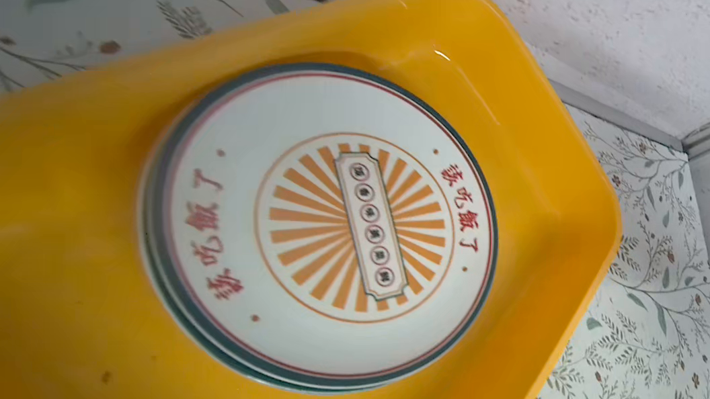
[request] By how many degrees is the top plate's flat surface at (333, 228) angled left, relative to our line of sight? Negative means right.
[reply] -16
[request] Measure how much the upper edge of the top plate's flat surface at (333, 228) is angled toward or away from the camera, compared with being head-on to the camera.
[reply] away by 16 deg
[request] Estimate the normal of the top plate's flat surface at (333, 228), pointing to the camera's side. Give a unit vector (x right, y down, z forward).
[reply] (0.30, -0.31, -0.90)
